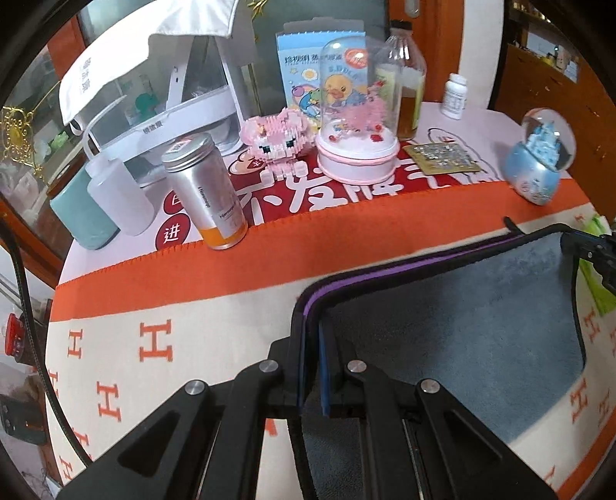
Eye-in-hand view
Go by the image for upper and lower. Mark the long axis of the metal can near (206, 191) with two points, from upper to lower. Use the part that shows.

(182, 137) and (232, 245)

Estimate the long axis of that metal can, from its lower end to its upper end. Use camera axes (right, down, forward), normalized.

x=-0.13, y=-0.66, z=-0.74

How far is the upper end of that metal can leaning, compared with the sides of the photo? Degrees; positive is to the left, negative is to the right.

25

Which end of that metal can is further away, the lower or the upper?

the lower end

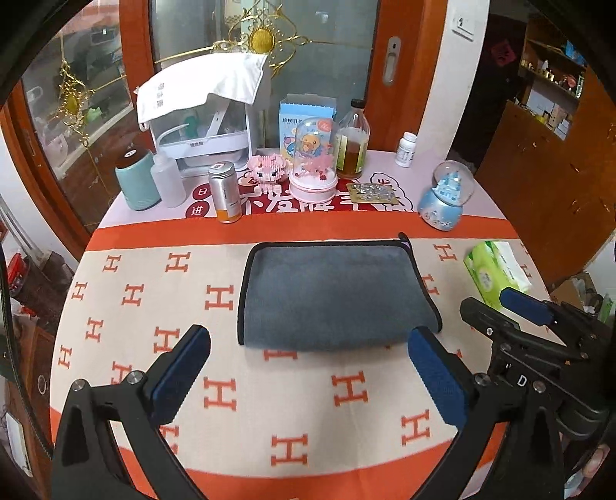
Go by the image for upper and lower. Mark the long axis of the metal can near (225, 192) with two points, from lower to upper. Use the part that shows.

(231, 223) and (220, 162)

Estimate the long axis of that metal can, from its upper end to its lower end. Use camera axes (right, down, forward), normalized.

x=-0.04, y=0.74, z=0.68

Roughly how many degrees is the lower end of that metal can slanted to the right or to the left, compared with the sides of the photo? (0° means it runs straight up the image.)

9 degrees to the right

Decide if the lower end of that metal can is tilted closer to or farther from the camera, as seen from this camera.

farther from the camera

